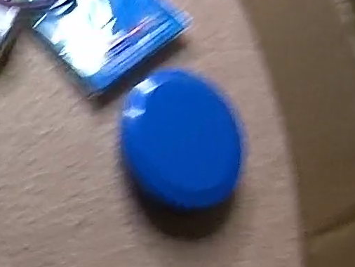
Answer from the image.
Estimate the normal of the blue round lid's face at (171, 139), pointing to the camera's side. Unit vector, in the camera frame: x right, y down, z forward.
(0.30, -0.38, -0.88)
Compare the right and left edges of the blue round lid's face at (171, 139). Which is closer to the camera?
left
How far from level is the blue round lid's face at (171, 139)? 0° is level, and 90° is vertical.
2°
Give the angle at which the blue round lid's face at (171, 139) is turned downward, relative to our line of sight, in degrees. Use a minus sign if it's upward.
-23
